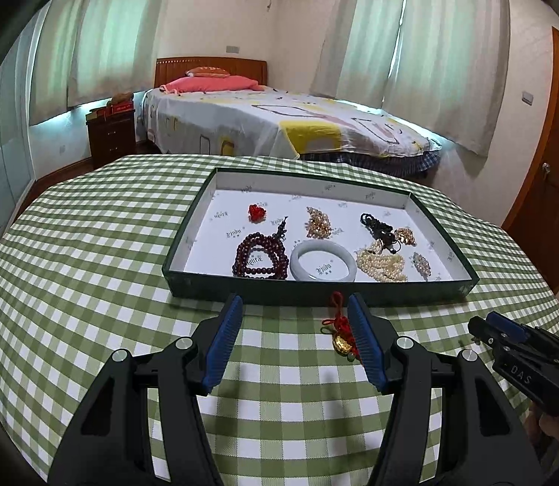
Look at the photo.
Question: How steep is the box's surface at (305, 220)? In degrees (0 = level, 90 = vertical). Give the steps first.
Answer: Normal (right, down, forward): x=0.11, y=-0.76, z=-0.64
Up: x=0.11, y=-0.76, z=-0.64
Result: 0 deg.

